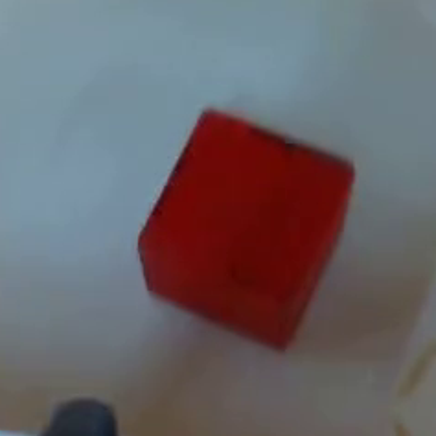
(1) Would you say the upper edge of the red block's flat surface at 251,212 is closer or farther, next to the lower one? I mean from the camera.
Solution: Farther.
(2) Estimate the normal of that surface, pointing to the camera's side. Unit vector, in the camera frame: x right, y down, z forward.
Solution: x=-0.05, y=-0.36, z=-0.93
